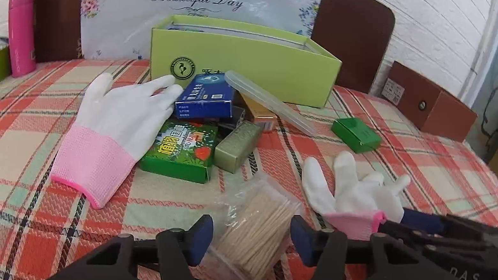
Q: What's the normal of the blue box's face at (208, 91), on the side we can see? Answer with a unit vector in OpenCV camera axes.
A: x=-0.01, y=-0.86, z=-0.52
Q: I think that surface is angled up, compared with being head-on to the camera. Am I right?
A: Yes
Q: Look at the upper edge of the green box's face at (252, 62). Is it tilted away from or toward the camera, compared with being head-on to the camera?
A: Toward
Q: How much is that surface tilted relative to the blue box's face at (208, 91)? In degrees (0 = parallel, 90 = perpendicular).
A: 82 deg
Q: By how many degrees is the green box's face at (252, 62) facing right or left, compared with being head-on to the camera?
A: 8 deg right
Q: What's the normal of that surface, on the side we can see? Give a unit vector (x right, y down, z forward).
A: x=0.12, y=0.62, z=-0.77
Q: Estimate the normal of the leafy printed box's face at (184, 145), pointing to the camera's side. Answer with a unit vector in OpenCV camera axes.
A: x=0.19, y=-0.78, z=-0.60
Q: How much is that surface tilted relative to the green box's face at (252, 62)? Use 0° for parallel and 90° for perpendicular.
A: 90 deg
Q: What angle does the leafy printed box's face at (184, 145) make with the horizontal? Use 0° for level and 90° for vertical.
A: 2 deg
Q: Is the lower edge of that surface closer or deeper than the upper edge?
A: Closer
